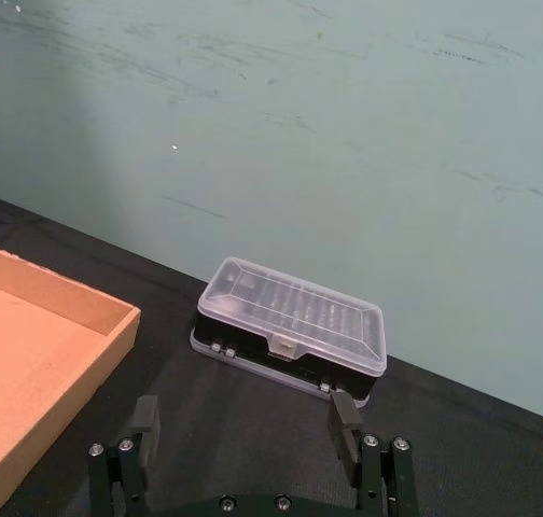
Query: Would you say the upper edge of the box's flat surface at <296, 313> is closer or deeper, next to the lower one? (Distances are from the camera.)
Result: Deeper
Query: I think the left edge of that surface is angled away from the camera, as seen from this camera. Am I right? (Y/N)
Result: N
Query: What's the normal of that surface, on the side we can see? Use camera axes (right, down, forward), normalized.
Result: (0.28, -0.82, -0.50)
